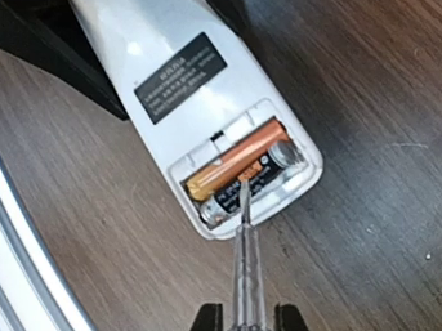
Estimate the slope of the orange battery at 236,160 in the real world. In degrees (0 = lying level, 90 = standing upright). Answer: 15°
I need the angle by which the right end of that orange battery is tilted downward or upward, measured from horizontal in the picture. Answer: 37° up
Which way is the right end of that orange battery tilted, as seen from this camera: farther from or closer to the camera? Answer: closer
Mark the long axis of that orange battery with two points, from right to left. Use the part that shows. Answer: 282,125 and 190,195
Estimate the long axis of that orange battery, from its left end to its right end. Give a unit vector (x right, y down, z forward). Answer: x=0.75, y=-0.57, z=-0.35
